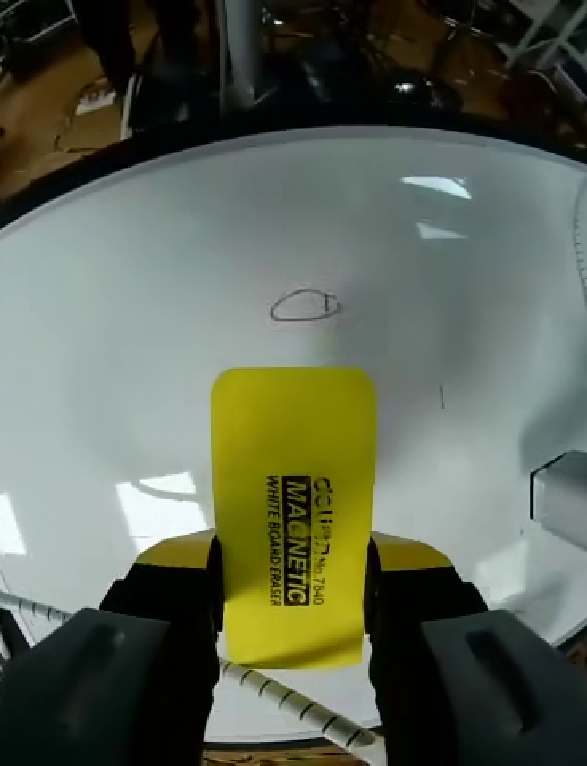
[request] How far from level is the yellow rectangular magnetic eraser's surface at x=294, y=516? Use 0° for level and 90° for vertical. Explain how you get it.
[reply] Normal (right, down, forward): x=0.04, y=-0.10, z=-0.99
Up: x=0.02, y=-0.03, z=-1.00
Result: 4°
